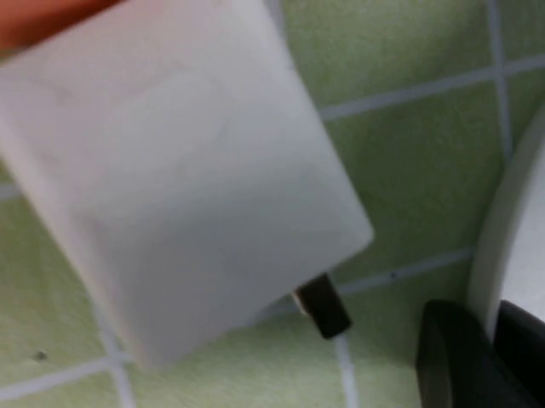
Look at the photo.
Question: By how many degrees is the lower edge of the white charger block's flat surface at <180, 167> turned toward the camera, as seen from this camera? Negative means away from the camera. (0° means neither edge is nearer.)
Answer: -2

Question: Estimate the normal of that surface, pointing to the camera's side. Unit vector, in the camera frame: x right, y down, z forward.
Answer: [0.23, 0.11, -0.97]

